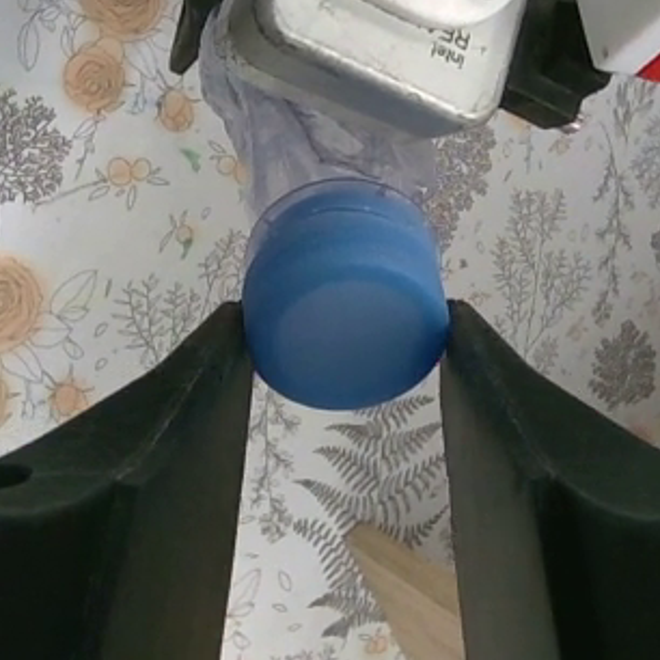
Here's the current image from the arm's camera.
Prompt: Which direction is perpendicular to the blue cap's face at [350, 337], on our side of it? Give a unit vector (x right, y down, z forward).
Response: [0.08, 0.58, -0.81]

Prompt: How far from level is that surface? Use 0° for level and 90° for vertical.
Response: 35°

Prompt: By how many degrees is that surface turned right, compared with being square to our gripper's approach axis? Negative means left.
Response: 7

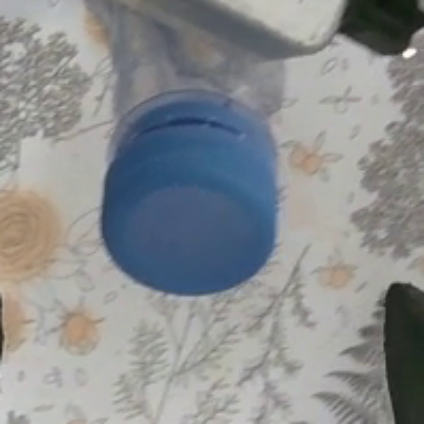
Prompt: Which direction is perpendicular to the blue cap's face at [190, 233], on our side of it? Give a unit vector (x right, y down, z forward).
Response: [0.08, 0.61, -0.79]

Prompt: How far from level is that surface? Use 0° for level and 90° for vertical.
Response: 31°

